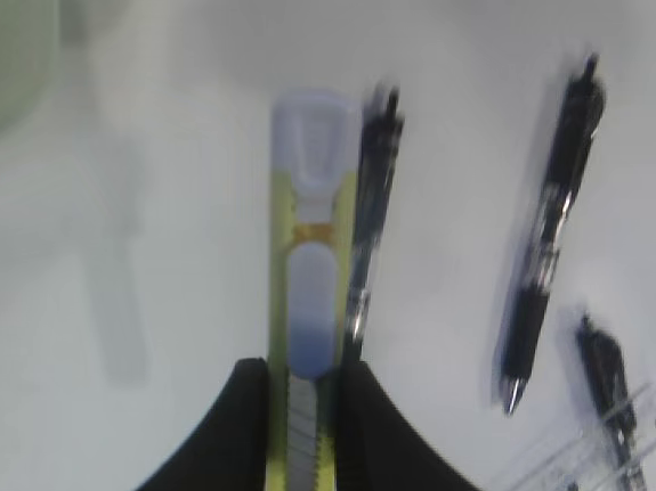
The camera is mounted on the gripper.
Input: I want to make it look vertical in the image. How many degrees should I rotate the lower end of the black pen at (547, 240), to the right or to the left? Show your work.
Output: Ends: lower (505, 413); upper (593, 55)
Result: turn it 14 deg right
